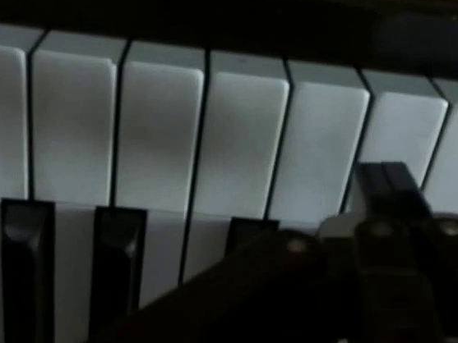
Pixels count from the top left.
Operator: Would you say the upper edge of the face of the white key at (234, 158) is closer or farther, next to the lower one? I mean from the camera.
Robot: closer
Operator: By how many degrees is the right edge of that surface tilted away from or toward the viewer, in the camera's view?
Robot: away by 2°
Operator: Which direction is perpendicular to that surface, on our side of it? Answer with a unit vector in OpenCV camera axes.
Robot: [0.03, 0.52, -0.85]
